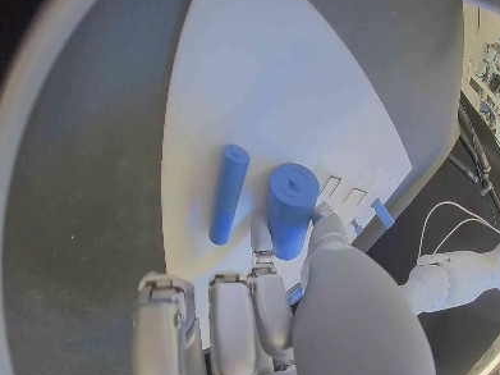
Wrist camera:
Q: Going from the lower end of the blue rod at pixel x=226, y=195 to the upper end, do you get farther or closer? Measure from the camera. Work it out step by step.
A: Ends: upper x=237, y=146; lower x=218, y=245
Axis, lower to upper (right, down, forward): x=0.28, y=-0.80, z=-0.53
Result: closer
